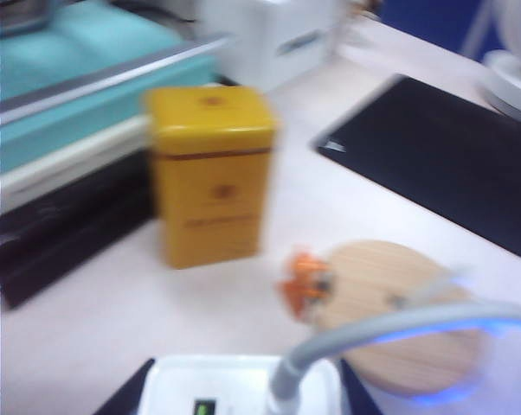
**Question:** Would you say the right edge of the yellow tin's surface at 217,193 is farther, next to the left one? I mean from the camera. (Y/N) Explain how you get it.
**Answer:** Normal (right, down, forward): x=0.28, y=0.69, z=-0.67
Result: Y

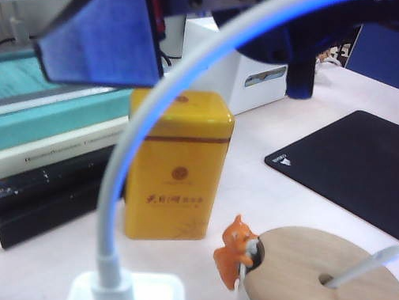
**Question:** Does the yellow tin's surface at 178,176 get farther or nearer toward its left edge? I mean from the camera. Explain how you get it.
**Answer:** Normal (right, down, forward): x=0.19, y=0.53, z=-0.83
Result: nearer

